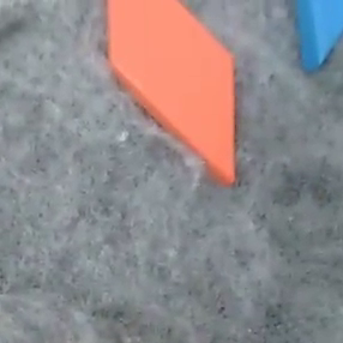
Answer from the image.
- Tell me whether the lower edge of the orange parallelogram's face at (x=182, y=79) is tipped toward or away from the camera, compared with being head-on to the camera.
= toward
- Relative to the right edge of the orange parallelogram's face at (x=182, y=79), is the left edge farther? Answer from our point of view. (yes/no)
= no
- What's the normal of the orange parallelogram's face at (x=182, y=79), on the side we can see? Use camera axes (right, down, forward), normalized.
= [0.31, -0.14, -0.94]
